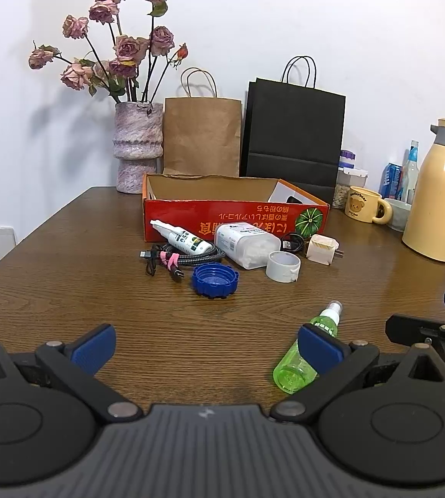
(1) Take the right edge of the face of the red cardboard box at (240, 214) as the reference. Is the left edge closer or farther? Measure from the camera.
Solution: closer
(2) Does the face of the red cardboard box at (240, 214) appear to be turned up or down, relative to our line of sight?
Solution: down
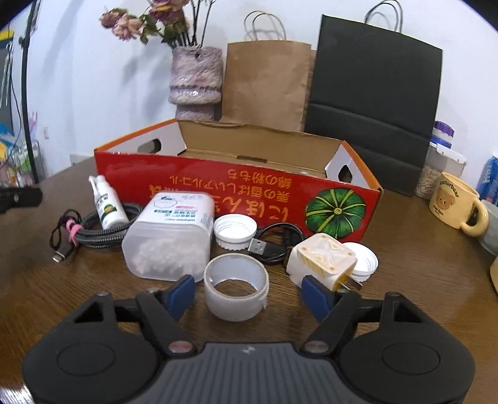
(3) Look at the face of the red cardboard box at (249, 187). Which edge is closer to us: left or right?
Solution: right
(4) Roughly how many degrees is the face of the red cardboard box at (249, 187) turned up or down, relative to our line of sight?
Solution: down by 26 deg
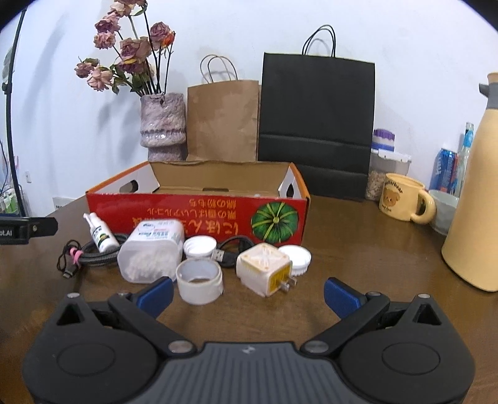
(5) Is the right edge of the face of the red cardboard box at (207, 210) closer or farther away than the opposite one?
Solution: closer
